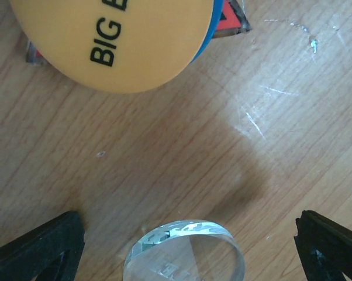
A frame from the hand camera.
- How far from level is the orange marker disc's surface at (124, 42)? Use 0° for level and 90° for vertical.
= 0°.
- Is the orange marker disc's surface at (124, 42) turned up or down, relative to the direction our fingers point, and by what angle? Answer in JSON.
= {"direction": "up", "degrees": 3}
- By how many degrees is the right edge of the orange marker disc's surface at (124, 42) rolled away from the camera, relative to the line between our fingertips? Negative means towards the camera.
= 12
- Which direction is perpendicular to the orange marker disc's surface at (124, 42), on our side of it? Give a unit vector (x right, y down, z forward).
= x=0.15, y=0.36, z=-0.92
